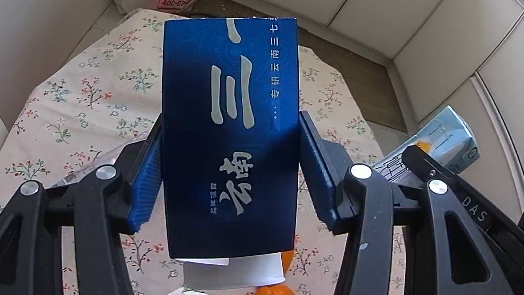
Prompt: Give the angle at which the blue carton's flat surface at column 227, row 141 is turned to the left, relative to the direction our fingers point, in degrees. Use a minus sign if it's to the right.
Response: -3

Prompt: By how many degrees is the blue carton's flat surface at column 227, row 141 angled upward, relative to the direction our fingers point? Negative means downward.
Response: 27

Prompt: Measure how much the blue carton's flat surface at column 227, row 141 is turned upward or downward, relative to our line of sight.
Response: 7 degrees downward

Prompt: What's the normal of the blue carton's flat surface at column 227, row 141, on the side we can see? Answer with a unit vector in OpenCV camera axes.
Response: [0.16, 0.15, -0.98]

